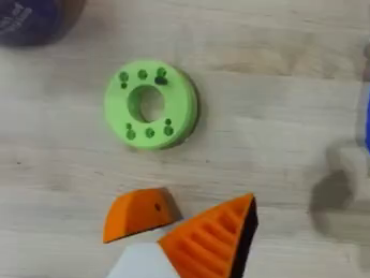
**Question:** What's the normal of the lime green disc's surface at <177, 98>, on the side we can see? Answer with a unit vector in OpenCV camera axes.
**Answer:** [-0.41, -0.06, -0.91]

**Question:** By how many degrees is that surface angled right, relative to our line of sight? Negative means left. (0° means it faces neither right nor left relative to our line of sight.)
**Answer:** -25

